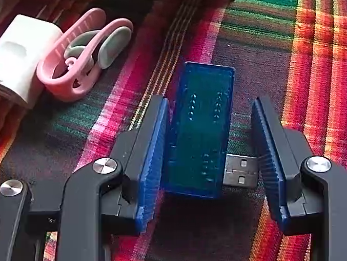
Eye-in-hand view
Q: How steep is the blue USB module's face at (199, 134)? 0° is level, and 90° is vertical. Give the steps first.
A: Normal (right, down, forward): x=-0.15, y=-0.27, z=-0.95
Up: x=-0.12, y=-0.34, z=-0.93
Result: 5°
